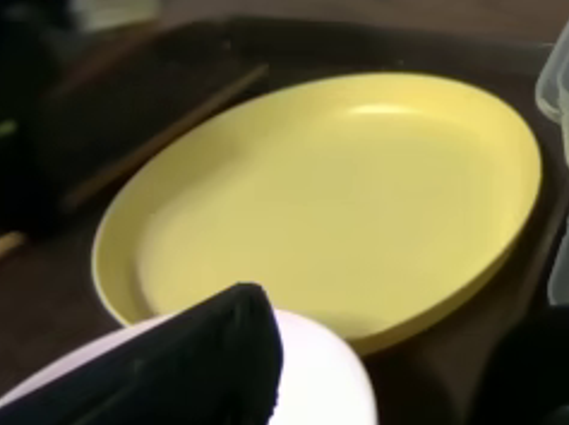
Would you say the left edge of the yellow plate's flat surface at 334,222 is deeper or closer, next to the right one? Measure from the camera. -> Deeper.
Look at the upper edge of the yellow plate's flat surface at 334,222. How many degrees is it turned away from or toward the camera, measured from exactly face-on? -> Away by 49°.
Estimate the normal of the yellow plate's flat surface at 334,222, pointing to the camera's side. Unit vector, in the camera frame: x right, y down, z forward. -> (-0.27, -0.74, -0.61)
